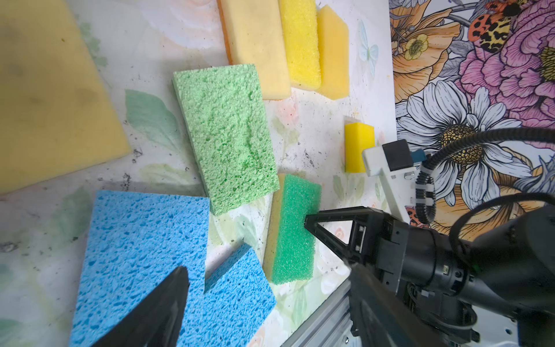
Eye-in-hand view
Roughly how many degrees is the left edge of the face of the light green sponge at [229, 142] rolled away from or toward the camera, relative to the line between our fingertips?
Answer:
28 deg toward the camera.
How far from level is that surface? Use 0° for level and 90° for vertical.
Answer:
15 deg.
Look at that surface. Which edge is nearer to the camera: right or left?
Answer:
The left edge.
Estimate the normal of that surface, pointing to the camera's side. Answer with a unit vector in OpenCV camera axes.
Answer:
[0.51, 0.14, -0.85]
